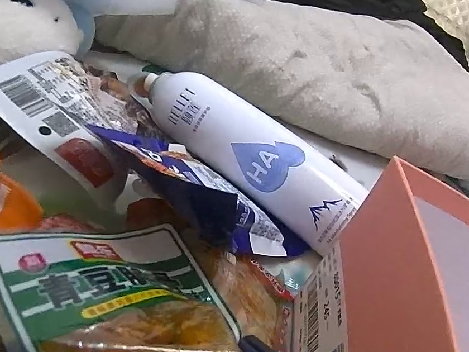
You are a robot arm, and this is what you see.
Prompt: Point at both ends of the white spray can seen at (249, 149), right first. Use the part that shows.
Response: (345, 229) and (147, 76)

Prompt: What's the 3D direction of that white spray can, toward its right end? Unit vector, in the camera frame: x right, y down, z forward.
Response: x=0.74, y=0.60, z=-0.29

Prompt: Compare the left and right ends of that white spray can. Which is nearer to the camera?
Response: the right end

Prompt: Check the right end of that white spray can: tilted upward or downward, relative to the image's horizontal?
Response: downward

